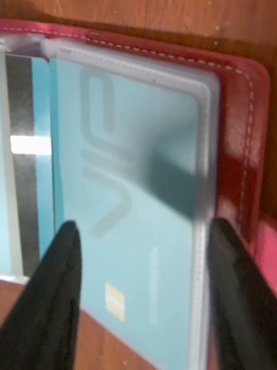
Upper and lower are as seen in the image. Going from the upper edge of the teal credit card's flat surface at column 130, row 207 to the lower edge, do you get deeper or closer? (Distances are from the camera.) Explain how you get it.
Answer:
Normal (right, down, forward): [-0.53, 0.48, -0.70]
Result: Deeper
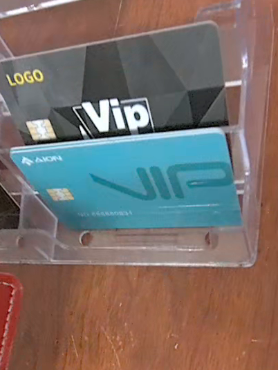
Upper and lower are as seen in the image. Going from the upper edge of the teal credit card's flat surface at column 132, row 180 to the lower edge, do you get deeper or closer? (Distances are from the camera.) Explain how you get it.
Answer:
Normal (right, down, forward): [-0.17, 0.81, -0.56]
Result: Deeper
